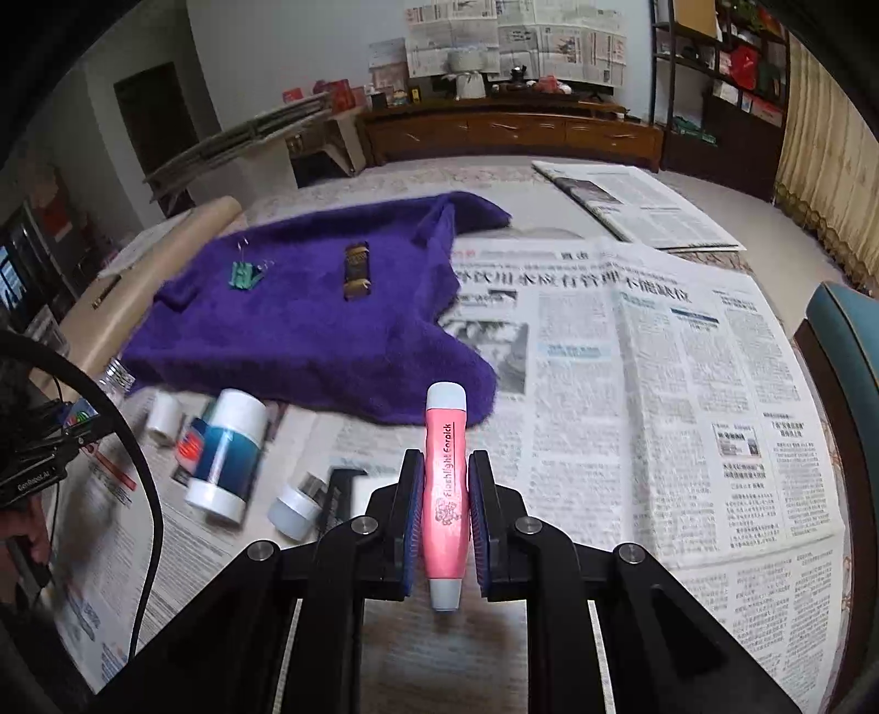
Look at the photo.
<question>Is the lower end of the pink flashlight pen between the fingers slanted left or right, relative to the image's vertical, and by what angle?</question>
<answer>left by 1°</answer>
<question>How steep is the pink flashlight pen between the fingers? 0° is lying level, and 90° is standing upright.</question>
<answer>7°</answer>
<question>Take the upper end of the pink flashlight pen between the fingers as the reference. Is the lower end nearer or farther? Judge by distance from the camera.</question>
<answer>nearer</answer>
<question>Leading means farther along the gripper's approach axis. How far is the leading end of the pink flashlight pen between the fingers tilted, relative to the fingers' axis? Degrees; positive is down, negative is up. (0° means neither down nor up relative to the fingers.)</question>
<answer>-45</answer>
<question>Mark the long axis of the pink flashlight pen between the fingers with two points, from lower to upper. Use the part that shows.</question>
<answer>(444, 611) and (447, 382)</answer>
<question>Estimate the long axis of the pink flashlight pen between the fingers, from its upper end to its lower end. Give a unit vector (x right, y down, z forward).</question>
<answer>[-0.02, 0.84, -0.55]</answer>
